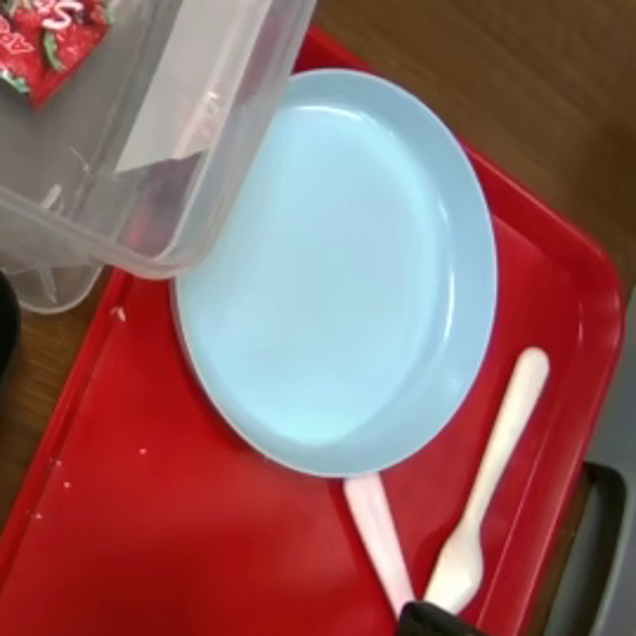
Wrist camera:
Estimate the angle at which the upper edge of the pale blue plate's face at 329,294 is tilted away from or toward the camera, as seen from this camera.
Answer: 4 degrees away.
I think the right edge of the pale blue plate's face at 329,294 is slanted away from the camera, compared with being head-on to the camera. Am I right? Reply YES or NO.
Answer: YES
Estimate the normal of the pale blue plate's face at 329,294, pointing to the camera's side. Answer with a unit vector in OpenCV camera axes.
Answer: x=0.65, y=-0.02, z=-0.76
